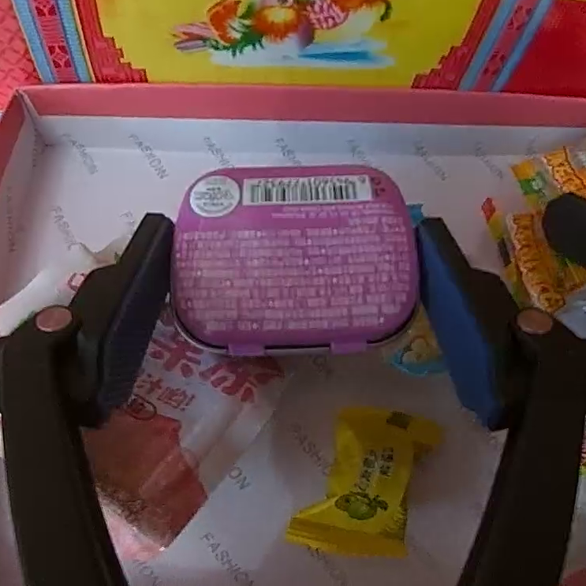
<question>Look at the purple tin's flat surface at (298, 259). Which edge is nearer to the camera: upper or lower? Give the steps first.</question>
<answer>Normal (right, down, forward): [-0.03, -0.23, -0.97]
Result: The lower edge.</answer>
